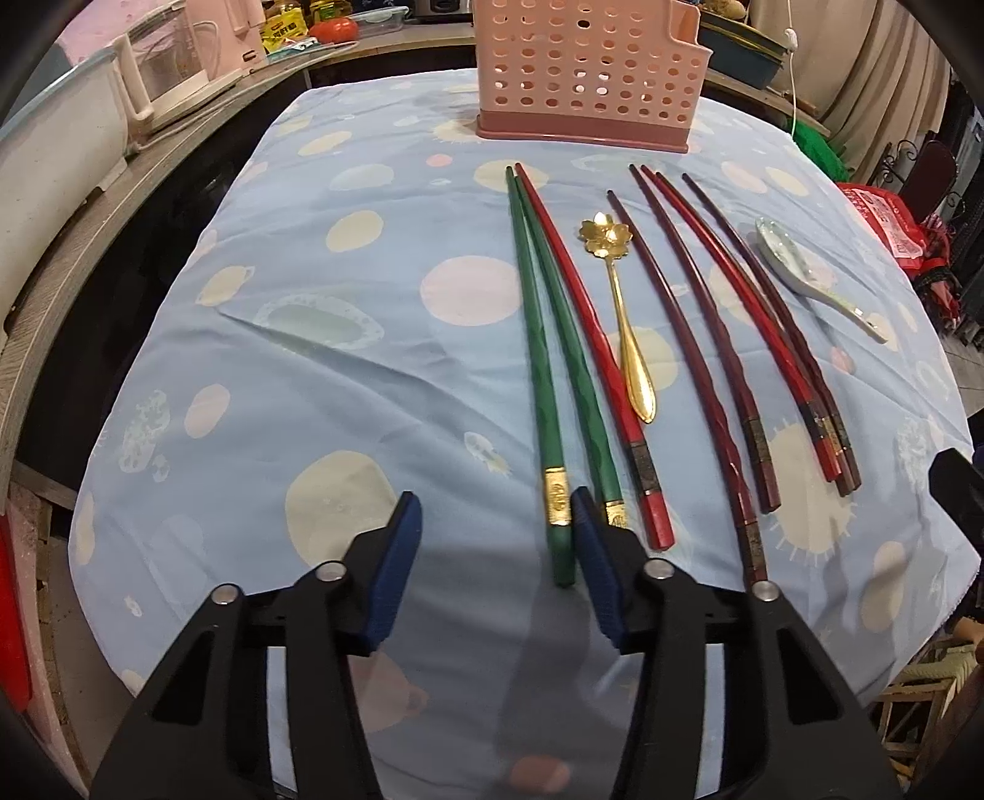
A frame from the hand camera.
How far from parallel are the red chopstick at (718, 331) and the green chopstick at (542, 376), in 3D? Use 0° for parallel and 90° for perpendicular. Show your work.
Ends: upper (630, 165); lower (771, 511)
Axis, lower to upper (right, down, forward): x=-0.04, y=-0.89, z=0.46
Other ends: upper (508, 167); lower (564, 586)
Other axis, lower to upper: x=-0.05, y=-0.89, z=0.45
Result: 1°

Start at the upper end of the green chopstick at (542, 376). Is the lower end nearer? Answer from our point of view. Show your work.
Ends: lower (564, 586); upper (508, 167)
Axis, upper to lower (right, down, forward): x=0.05, y=0.89, z=-0.45
Result: yep

